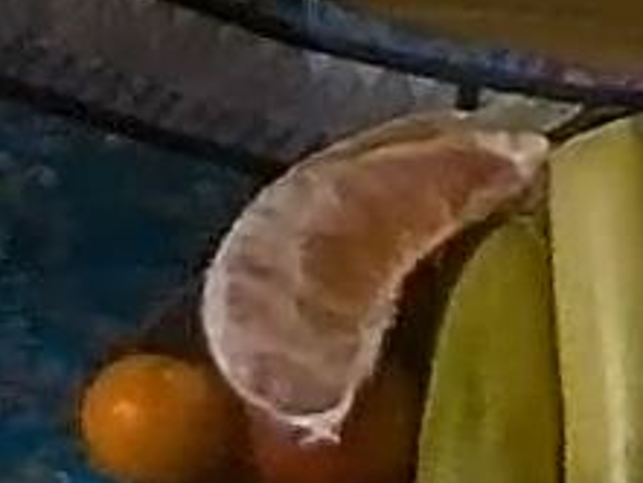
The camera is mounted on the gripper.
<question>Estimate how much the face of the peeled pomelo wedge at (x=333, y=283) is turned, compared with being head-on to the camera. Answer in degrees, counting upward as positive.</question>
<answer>27</answer>
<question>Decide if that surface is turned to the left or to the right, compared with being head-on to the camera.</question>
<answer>to the right</answer>
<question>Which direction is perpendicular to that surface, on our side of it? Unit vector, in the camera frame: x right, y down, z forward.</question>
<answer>(0.21, -0.47, -0.86)</answer>
